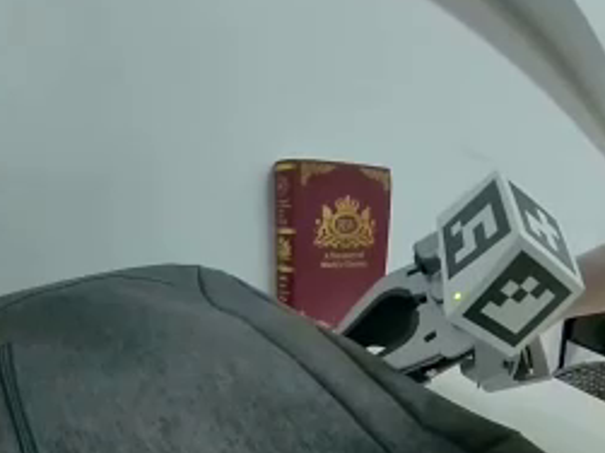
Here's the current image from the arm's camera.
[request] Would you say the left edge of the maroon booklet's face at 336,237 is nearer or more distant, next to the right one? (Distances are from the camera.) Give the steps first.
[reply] Normal (right, down, forward): [0.49, 0.02, -0.87]
Result: nearer
